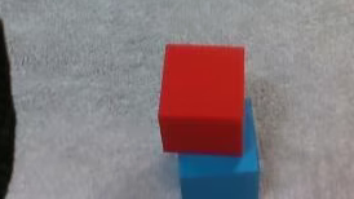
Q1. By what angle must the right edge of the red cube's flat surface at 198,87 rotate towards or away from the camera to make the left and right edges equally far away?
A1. Turn it away from the camera by 1 degree

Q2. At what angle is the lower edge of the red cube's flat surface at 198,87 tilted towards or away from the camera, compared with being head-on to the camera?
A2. Towards by 28 degrees

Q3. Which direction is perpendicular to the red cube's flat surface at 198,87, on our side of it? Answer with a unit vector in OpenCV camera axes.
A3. [-0.03, -0.46, -0.89]

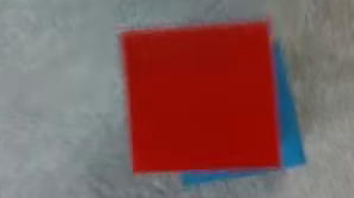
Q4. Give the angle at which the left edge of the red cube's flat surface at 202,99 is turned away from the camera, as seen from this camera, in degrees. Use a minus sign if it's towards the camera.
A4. 1

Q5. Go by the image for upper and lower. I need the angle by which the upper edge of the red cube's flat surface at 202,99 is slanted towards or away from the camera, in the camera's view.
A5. Towards by 8 degrees

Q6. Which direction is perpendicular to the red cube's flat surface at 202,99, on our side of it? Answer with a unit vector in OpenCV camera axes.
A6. [-0.06, 0.13, -0.99]

